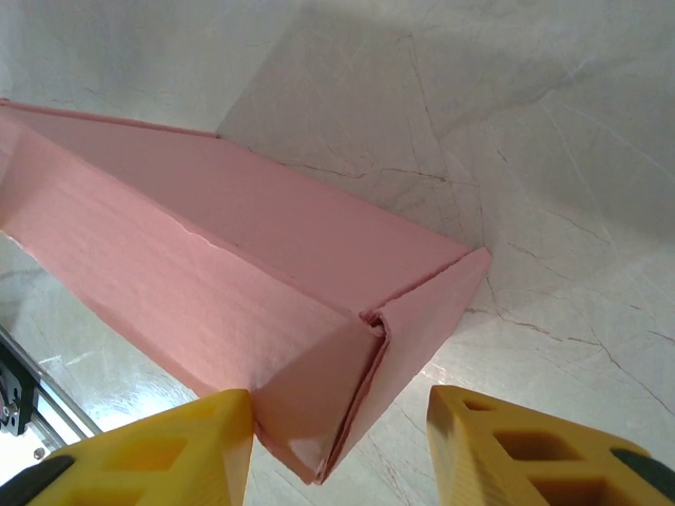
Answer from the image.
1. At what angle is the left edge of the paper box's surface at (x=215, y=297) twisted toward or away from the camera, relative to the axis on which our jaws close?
Away by 28 degrees
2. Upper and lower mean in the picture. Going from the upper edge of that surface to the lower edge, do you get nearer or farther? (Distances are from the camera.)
Farther
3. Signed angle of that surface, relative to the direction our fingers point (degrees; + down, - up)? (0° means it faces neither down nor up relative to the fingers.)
-18
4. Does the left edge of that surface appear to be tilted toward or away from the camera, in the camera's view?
Away
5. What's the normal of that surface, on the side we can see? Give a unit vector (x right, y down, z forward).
[-0.46, 0.13, -0.88]
